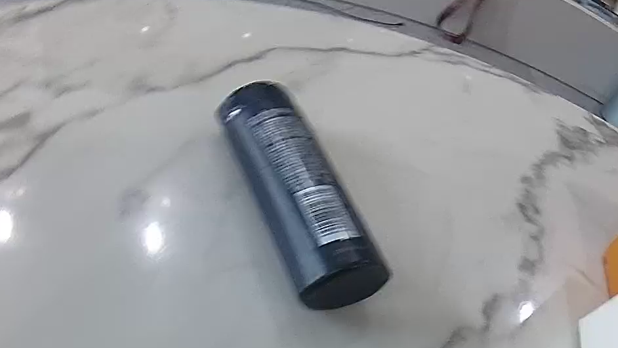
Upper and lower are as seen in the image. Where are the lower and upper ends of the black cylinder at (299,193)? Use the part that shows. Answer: (354,303) and (241,86)
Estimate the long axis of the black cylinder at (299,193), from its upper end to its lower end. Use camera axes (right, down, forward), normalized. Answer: [0.36, 0.67, -0.65]
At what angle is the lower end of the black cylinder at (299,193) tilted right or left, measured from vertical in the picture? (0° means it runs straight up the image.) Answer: Right by 28 deg.
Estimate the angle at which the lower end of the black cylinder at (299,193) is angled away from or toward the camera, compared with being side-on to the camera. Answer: Toward by 42 deg.
